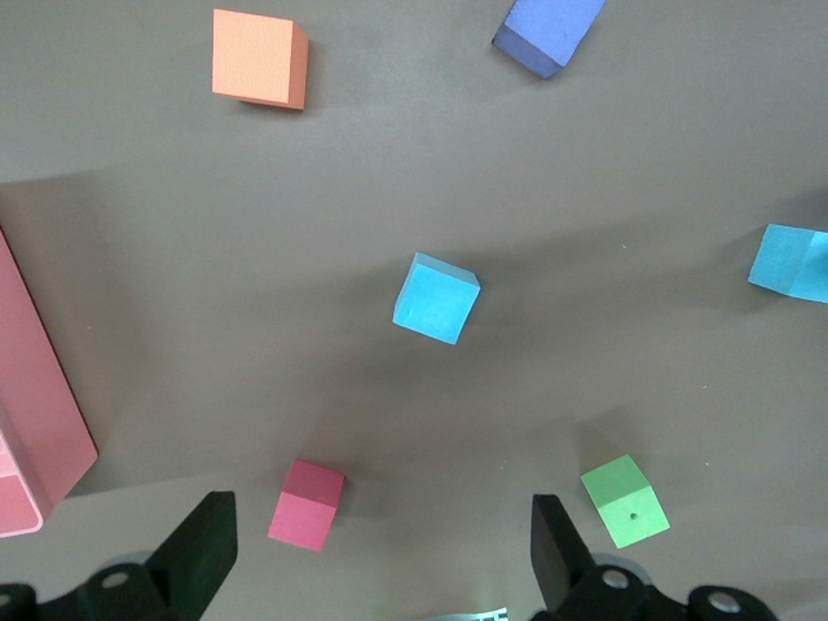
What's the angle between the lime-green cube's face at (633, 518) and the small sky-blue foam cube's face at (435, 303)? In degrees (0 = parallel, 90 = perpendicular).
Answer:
2°
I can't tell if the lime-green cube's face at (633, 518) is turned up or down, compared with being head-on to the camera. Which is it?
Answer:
Down
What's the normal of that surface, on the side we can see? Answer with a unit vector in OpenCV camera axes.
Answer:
[-0.04, 0.29, -0.96]
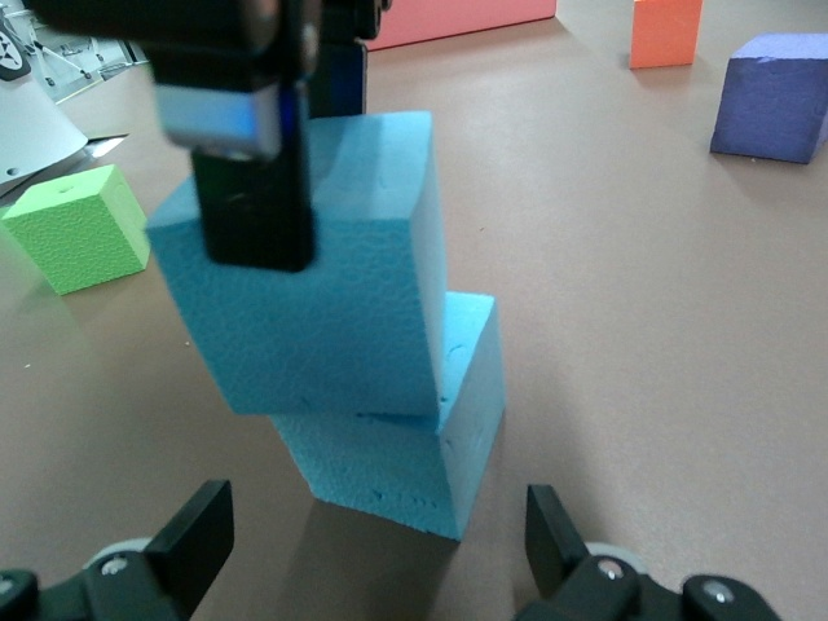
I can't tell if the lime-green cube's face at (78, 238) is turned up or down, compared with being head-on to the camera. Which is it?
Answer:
Down
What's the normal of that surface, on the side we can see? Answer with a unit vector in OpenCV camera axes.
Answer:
[0.33, 0.59, -0.74]
